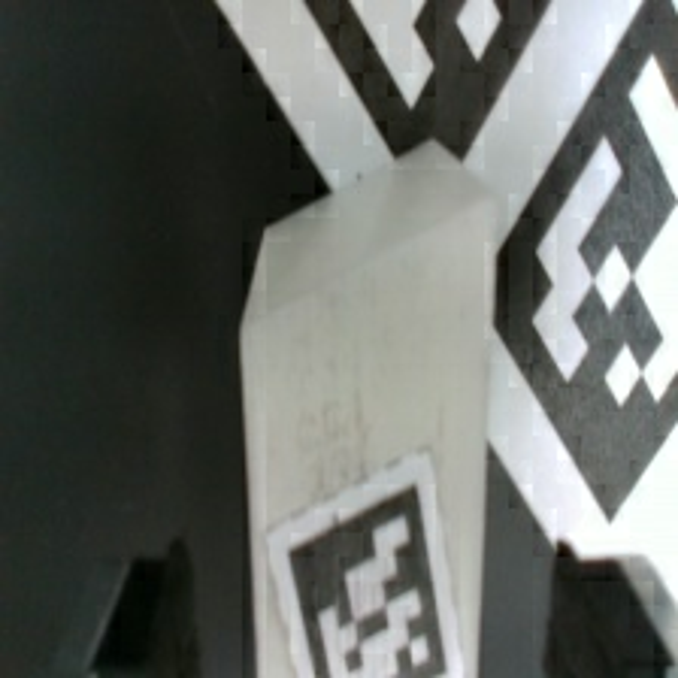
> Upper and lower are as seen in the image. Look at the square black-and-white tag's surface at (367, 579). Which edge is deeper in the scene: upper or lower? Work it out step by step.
Normal (right, down, forward): [0.05, 0.34, -0.94]
Result: The lower edge
